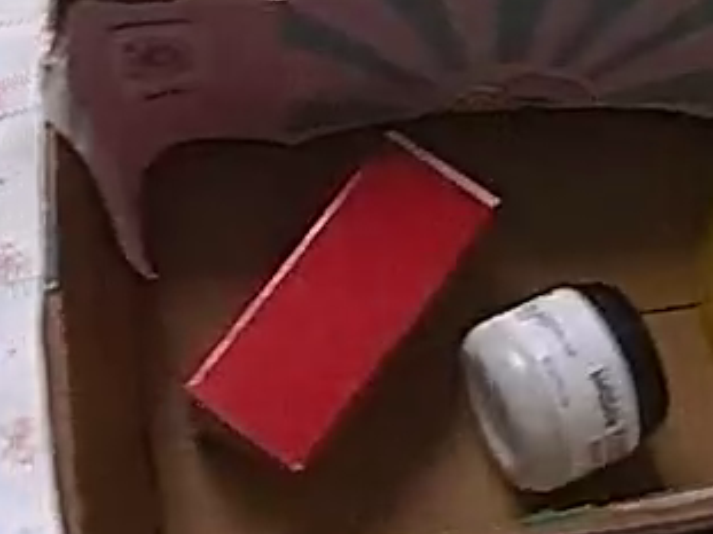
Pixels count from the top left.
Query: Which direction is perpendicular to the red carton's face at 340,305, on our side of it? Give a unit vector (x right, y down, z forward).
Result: (0.10, -0.36, -0.93)
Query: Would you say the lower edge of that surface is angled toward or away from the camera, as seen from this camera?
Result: toward
